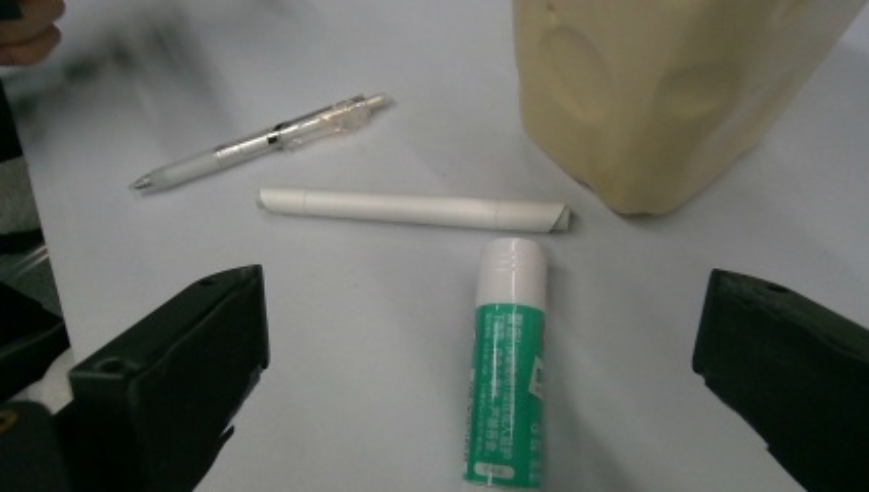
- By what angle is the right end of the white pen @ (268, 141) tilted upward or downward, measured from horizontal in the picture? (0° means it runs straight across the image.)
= 19° upward
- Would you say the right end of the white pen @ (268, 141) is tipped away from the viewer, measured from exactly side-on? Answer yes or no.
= No
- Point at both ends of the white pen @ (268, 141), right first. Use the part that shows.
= (389, 100) and (131, 189)
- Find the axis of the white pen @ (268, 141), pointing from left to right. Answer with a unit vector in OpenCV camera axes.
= x=0.95, y=-0.29, z=-0.10
